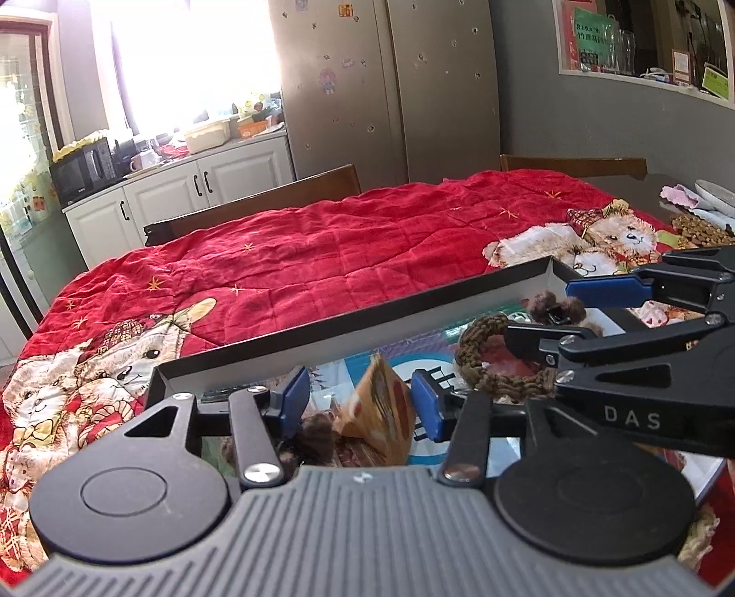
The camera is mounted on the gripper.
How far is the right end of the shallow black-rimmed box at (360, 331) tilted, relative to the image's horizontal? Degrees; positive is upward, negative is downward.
16

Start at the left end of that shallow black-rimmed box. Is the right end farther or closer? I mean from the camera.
Farther.

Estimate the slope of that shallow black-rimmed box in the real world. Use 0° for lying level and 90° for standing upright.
0°.

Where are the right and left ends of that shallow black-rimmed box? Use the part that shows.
(574, 261) and (143, 389)

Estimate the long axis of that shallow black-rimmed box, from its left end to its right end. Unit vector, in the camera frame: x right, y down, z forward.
[0.95, -0.27, 0.18]

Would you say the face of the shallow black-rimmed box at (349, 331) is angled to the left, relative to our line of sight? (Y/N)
N

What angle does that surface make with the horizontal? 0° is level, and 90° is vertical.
70°.

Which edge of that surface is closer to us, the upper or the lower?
Upper.

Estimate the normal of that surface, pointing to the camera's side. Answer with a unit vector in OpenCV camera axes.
[0.24, 0.24, -0.94]

